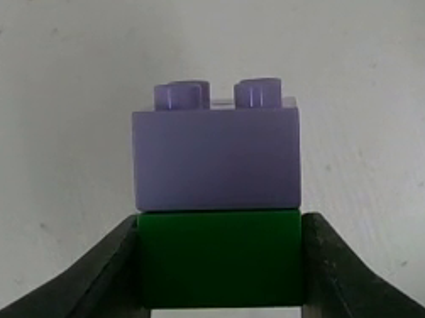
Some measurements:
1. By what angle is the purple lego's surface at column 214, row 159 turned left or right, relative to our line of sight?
5 degrees left
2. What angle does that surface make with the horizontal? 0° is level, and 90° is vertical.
9 degrees
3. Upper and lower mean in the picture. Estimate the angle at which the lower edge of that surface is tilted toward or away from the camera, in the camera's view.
7 degrees away
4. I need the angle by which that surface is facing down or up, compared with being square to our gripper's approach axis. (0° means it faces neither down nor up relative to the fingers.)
44 degrees up
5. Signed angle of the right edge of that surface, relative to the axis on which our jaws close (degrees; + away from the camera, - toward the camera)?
-2
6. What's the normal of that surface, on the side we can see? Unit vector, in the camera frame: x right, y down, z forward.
x=-0.09, y=0.13, z=-0.99
